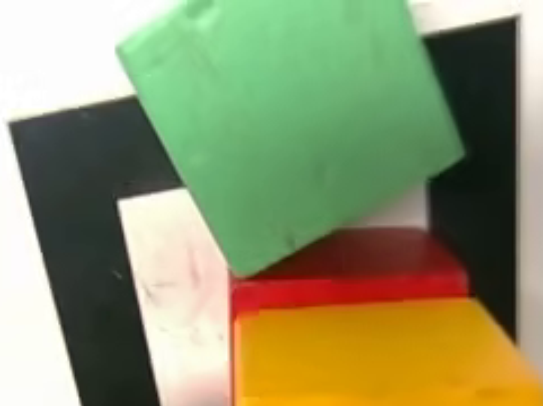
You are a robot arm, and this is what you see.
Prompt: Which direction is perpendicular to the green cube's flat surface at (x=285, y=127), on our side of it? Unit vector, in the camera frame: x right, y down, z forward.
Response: (0.05, 0.15, -0.99)

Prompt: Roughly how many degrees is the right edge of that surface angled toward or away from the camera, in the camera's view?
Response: away from the camera by 3 degrees

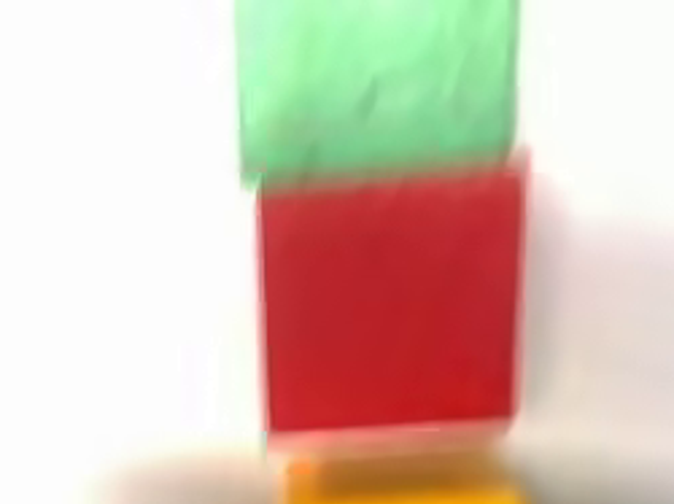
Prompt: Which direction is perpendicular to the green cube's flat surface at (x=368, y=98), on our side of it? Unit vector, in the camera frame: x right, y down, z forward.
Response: (0.01, 0.07, -1.00)

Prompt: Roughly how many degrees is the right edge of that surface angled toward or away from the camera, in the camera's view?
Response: away from the camera by 2 degrees

